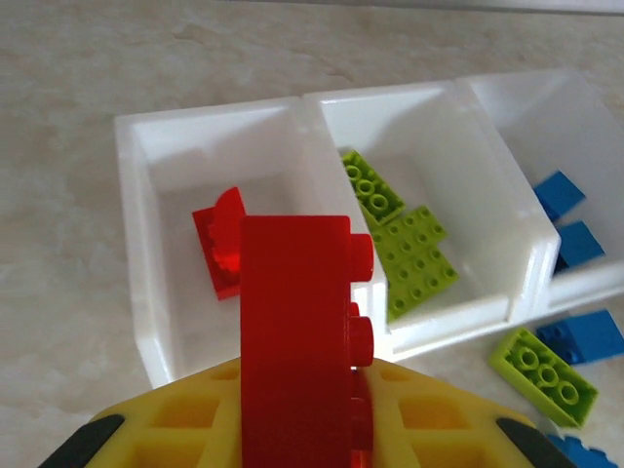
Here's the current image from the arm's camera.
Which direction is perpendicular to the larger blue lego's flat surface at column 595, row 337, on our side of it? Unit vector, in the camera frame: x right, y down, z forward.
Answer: x=0.14, y=-0.48, z=-0.87
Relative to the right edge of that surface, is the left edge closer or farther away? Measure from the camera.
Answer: Closer
